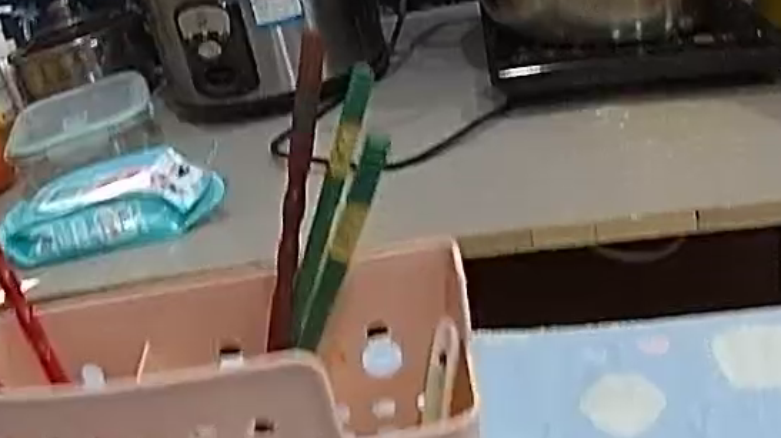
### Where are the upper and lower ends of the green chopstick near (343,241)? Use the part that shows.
(380,132) and (305,349)

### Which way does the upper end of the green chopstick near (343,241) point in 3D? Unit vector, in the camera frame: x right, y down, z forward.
[0.32, -0.84, -0.44]

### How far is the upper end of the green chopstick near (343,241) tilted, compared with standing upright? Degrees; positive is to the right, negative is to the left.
27

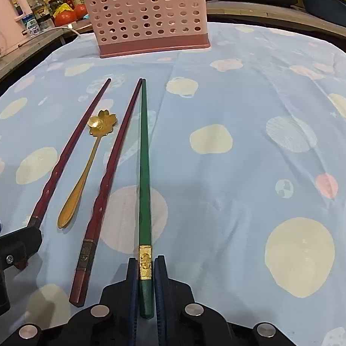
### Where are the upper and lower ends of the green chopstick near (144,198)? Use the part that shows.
(143,79) and (145,318)

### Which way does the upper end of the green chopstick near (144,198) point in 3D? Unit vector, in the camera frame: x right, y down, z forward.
[-0.08, -0.73, 0.68]

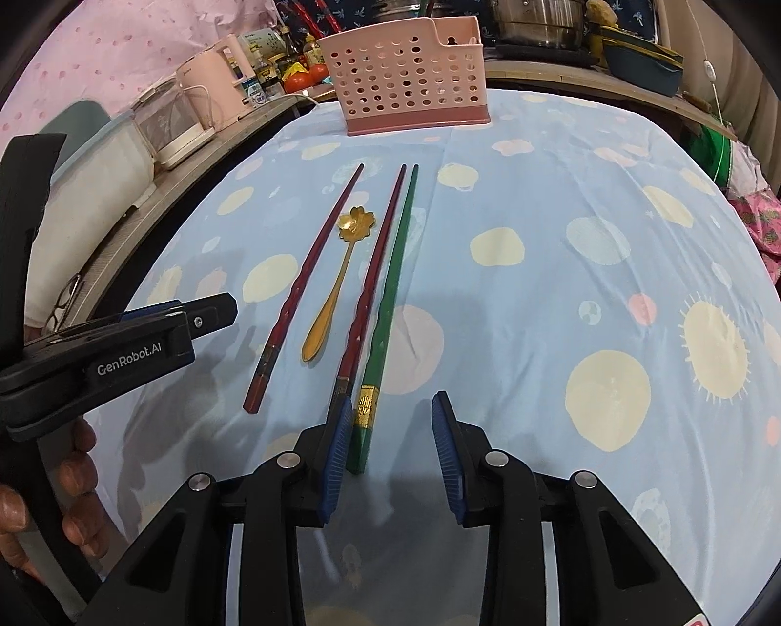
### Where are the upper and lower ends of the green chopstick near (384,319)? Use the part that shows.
(416,165) and (353,474)

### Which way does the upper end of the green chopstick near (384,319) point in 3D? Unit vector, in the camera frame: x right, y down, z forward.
[0.16, -0.81, 0.57]

